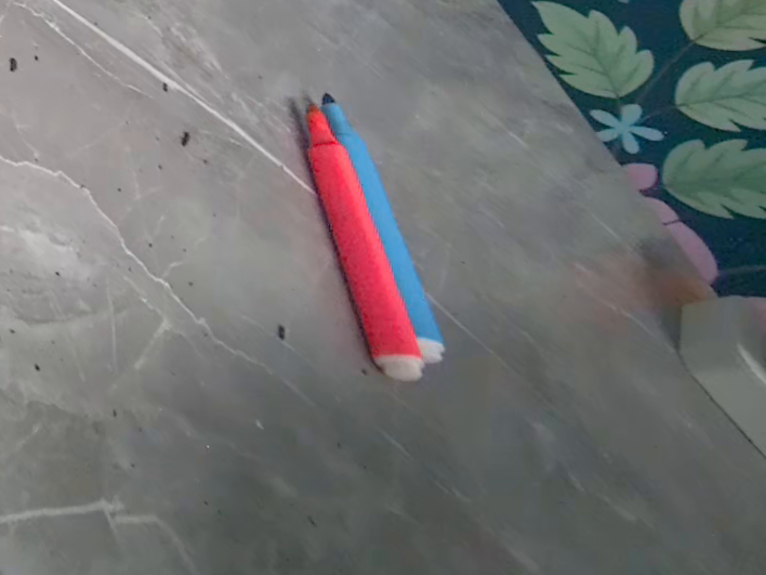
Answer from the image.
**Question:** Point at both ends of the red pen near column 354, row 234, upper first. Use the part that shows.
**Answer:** column 309, row 104 and column 406, row 381

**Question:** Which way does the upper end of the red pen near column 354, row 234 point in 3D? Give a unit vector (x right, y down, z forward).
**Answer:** (-0.17, -0.91, 0.39)

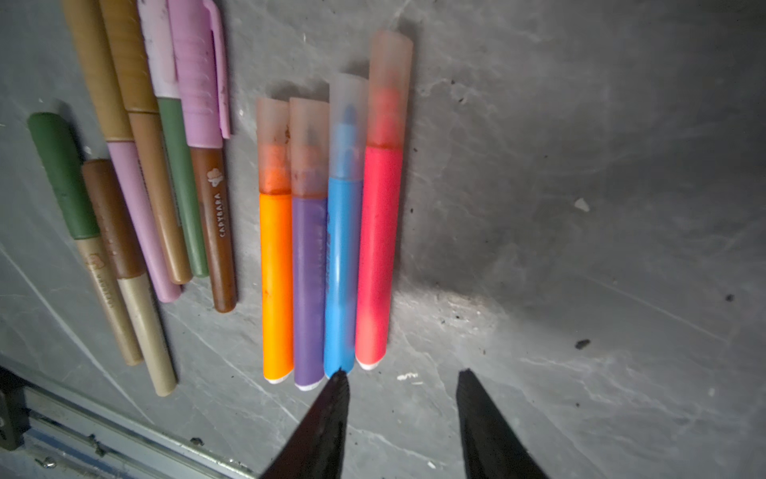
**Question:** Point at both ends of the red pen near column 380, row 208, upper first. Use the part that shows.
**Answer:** column 393, row 31 and column 369, row 369

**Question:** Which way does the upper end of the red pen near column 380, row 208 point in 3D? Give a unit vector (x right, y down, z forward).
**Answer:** (0.07, -0.95, -0.30)

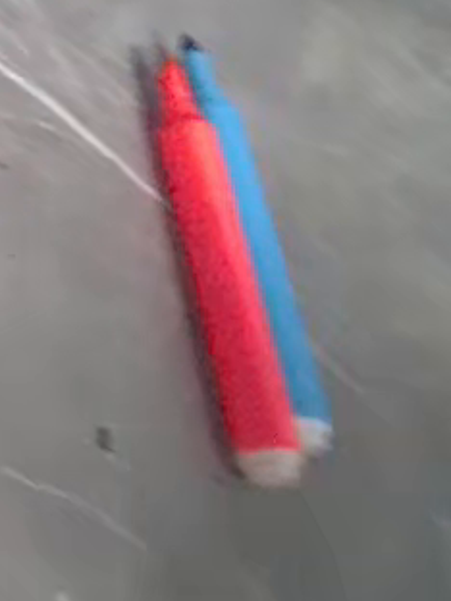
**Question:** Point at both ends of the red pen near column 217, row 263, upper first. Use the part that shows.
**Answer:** column 163, row 59 and column 276, row 485

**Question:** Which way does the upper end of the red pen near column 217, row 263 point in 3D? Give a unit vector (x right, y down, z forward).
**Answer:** (-0.19, -0.90, 0.38)

